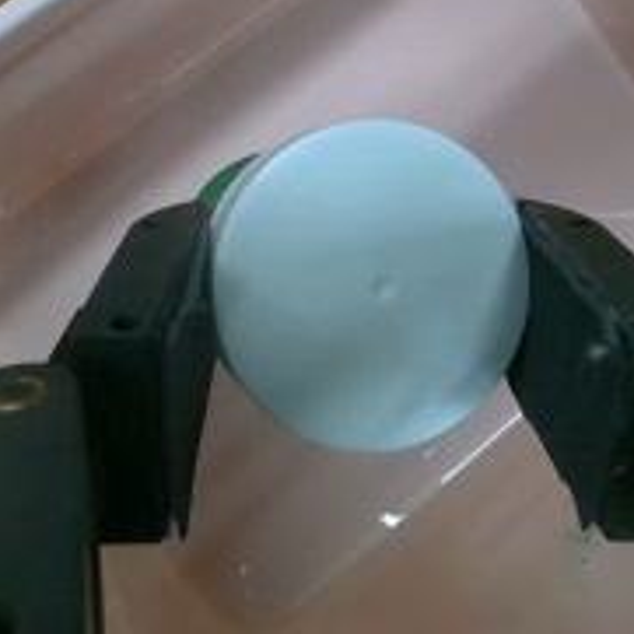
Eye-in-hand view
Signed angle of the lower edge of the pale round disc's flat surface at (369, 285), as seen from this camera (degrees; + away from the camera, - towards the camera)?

4

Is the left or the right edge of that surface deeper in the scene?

Right

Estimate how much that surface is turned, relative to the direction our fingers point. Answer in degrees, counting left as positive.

-6

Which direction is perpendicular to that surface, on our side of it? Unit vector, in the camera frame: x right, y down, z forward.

x=0.14, y=0.12, z=-0.98

